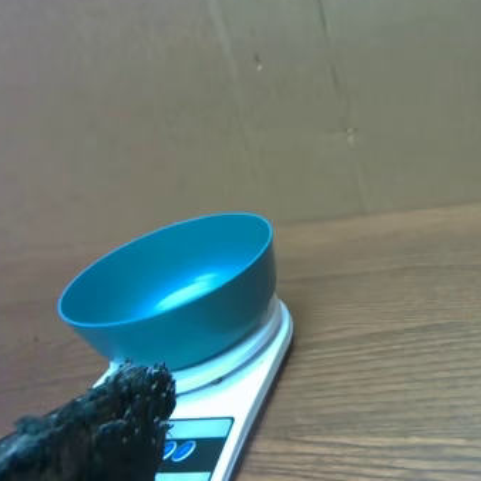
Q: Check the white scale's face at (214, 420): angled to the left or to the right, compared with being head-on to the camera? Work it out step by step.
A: Normal (right, down, forward): x=-0.32, y=-0.83, z=-0.45
Result: to the left
